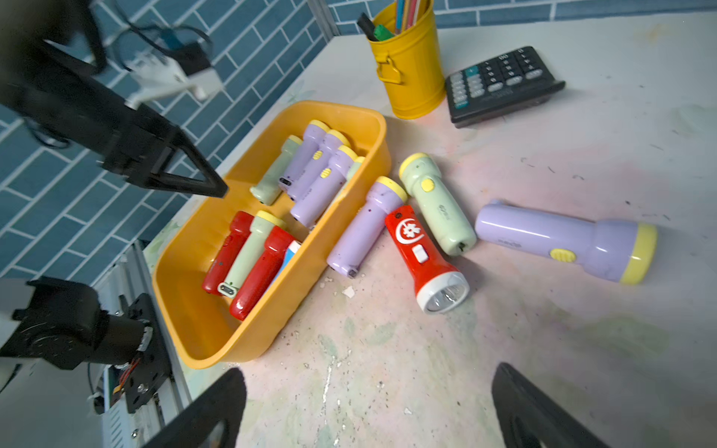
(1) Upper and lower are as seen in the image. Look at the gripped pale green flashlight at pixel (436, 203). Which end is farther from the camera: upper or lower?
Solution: Upper
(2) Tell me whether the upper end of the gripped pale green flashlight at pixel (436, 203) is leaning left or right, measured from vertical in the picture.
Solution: Left
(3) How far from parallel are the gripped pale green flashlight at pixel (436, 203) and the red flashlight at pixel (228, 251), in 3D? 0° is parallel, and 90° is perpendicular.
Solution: 44 deg
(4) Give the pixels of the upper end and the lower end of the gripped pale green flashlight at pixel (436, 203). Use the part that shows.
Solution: (409, 156) and (464, 252)
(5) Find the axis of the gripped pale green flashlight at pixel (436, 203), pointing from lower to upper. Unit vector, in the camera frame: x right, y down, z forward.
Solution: x=-0.28, y=-0.77, z=0.57
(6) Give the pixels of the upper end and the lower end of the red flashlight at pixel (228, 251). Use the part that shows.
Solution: (248, 213) and (207, 292)
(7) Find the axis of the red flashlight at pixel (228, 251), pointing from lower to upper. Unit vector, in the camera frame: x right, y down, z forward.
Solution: x=0.38, y=-0.89, z=0.26
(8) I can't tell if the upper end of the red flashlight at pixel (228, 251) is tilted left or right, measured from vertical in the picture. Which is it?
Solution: Right
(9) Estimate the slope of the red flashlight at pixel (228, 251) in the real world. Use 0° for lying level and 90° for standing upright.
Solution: 6 deg
